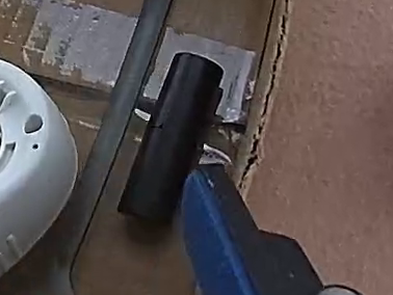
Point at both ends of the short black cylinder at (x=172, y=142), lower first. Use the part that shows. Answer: (x=137, y=225) and (x=206, y=58)
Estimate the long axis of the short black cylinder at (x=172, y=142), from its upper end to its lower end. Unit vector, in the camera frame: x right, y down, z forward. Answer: [-0.35, 0.91, -0.23]
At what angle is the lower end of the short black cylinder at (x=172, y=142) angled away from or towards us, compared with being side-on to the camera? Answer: towards by 13°
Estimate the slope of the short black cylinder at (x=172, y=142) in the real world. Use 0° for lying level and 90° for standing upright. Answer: 4°
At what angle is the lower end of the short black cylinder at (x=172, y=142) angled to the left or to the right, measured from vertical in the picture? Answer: left by 22°
